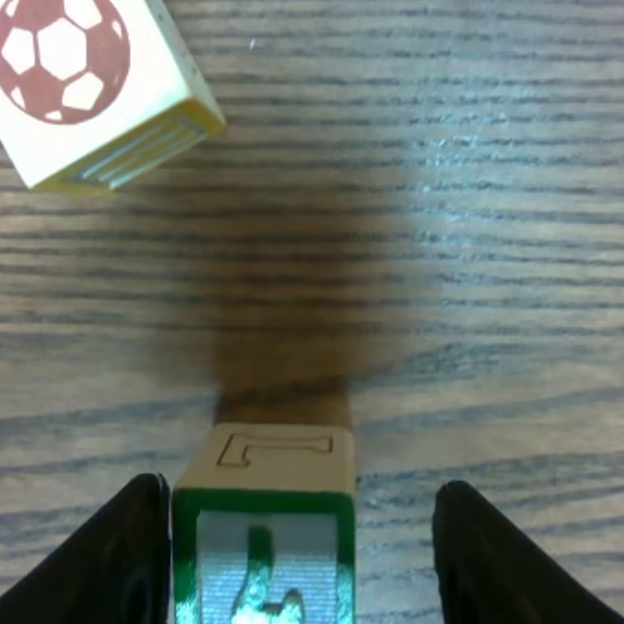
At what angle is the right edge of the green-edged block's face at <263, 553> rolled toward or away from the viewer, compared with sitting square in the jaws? 0 degrees
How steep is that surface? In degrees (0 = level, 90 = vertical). 16 degrees
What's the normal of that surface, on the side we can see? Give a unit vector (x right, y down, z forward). [-0.02, -0.14, -0.99]
